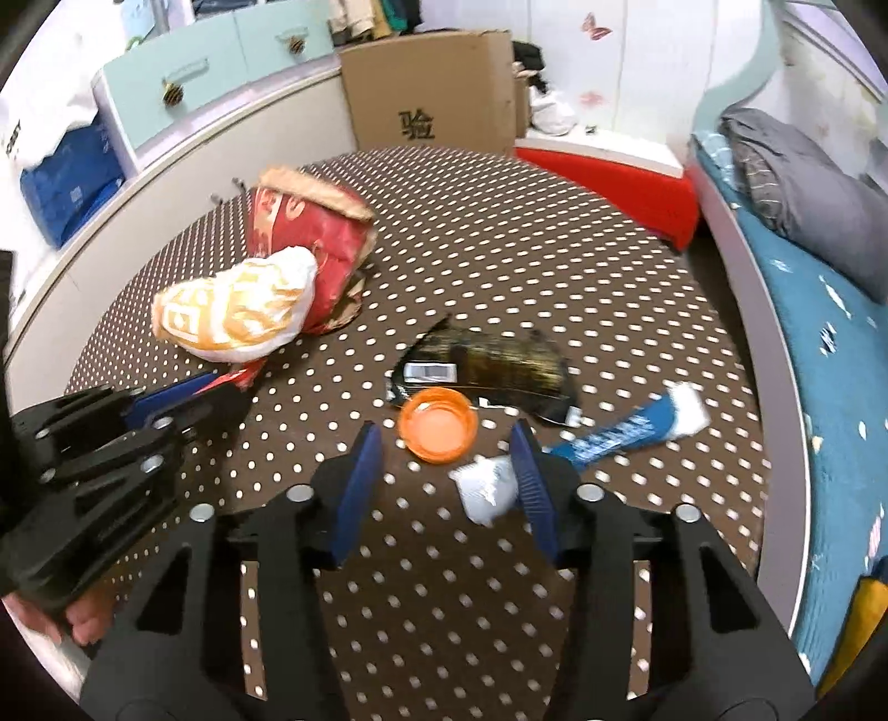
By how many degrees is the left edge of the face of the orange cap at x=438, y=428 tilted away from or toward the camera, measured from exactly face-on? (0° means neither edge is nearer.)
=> 9 deg away
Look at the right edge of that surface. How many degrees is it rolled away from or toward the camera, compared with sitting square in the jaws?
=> 8 deg toward
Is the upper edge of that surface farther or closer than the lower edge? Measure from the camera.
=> Farther
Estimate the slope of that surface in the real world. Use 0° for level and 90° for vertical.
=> 11 deg
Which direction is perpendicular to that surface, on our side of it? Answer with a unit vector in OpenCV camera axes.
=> (-0.13, -0.38, -0.91)
